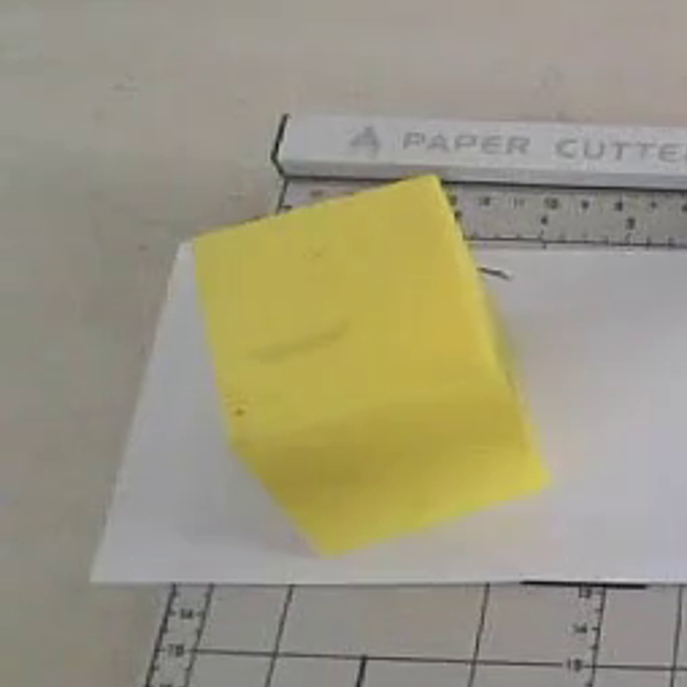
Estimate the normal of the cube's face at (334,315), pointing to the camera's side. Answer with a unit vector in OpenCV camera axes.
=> (-0.31, -0.54, -0.79)
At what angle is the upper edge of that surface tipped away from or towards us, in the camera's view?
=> 35 degrees away
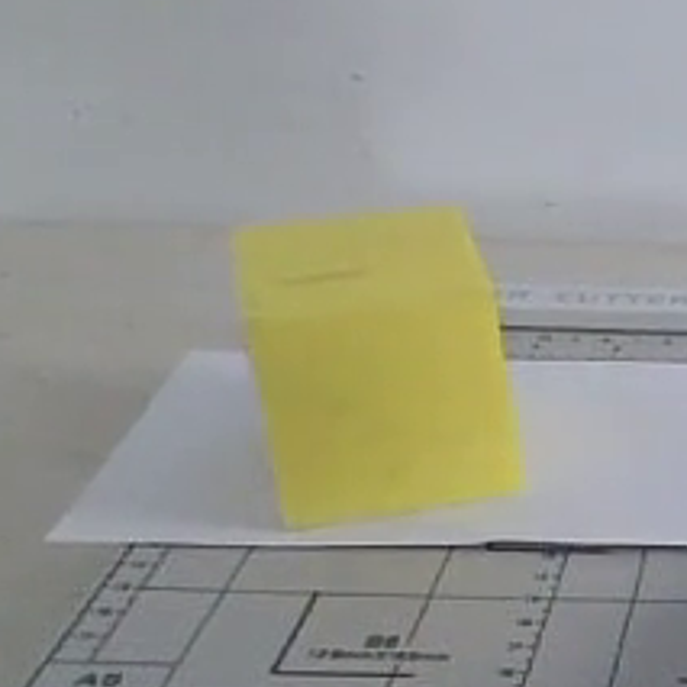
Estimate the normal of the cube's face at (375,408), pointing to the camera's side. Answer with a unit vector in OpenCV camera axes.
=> (0.10, 0.38, -0.92)
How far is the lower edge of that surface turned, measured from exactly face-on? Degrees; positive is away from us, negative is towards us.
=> 25
